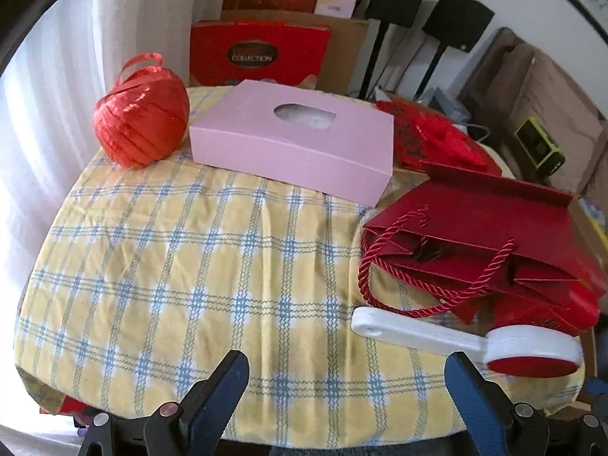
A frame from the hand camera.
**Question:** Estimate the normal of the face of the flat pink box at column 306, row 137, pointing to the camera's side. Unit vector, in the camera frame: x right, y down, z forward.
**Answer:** x=0.14, y=-0.61, z=-0.78

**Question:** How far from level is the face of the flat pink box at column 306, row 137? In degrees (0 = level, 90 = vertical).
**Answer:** 1°

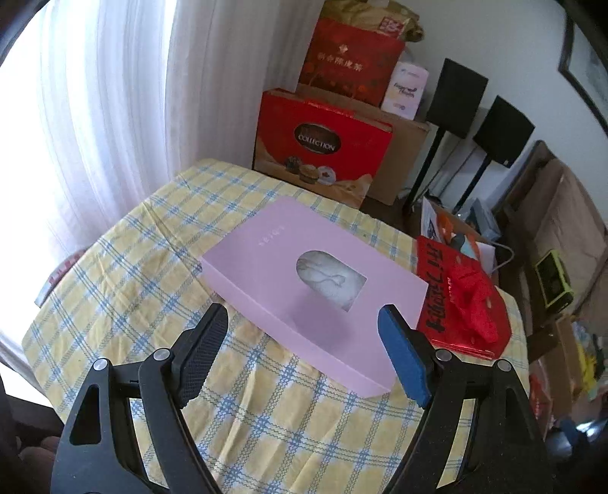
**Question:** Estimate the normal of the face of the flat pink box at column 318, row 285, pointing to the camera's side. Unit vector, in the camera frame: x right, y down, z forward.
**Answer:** x=0.22, y=-0.64, z=-0.74

